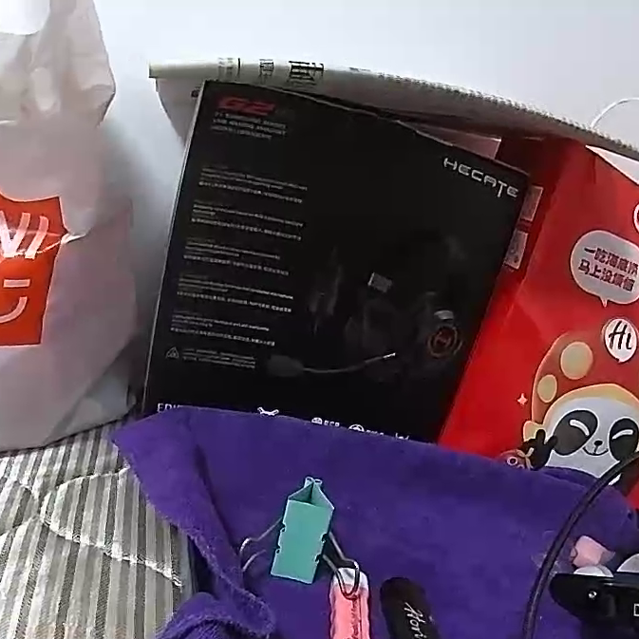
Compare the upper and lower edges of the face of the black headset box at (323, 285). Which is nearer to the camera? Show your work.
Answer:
Normal (right, down, forward): x=0.24, y=0.23, z=-0.94
Result: upper
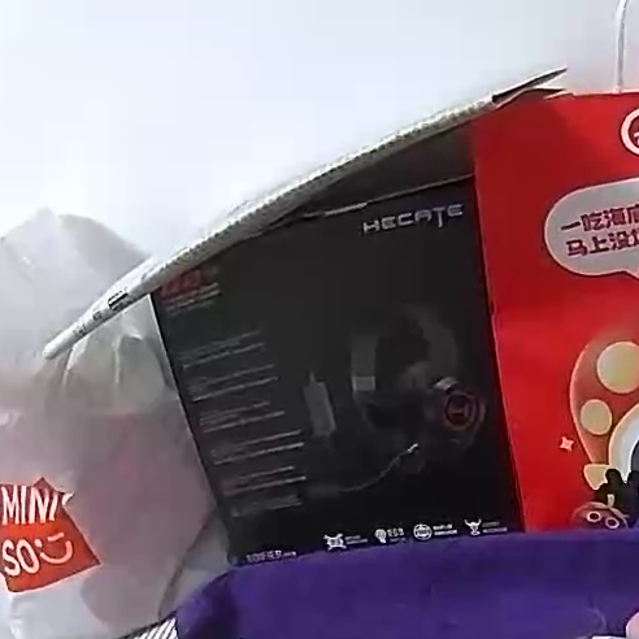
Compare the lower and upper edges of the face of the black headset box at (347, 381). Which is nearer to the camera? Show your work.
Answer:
Normal (right, down, forward): x=-0.38, y=0.29, z=-0.88
Result: upper
